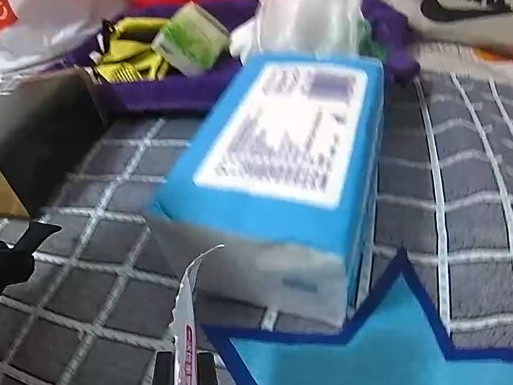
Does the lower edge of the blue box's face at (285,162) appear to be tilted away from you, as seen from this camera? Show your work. Normal (right, down, forward): [-0.12, -0.70, -0.70]
Result: no
